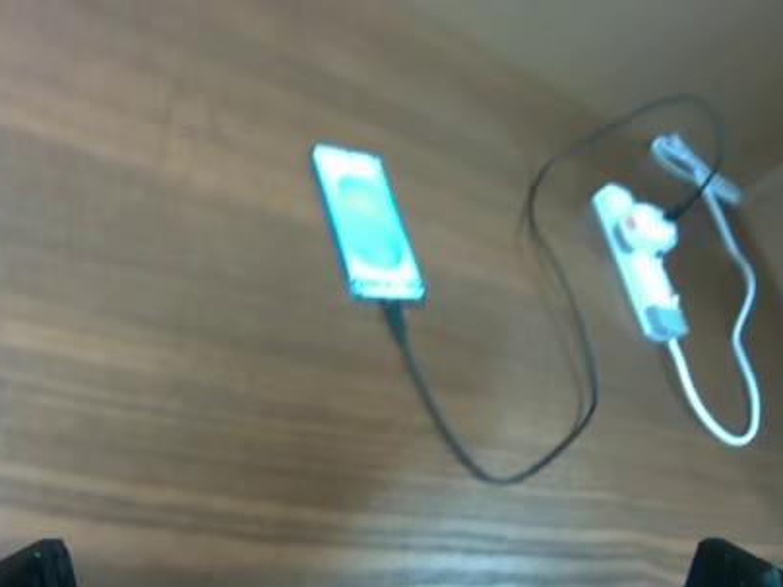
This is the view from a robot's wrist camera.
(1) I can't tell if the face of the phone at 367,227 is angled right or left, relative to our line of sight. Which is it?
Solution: right
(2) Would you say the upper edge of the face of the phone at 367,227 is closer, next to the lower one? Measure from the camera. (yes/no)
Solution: no
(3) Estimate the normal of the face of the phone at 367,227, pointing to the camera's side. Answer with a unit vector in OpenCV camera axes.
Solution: x=0.52, y=-0.52, z=-0.68
